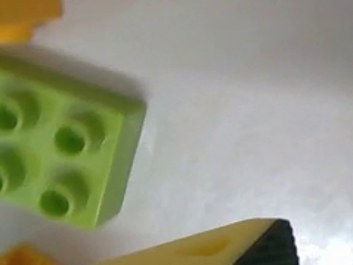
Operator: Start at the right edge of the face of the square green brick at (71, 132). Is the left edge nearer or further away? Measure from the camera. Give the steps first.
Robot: Normal (right, down, forward): x=-0.45, y=0.28, z=-0.85
Result: Further away.
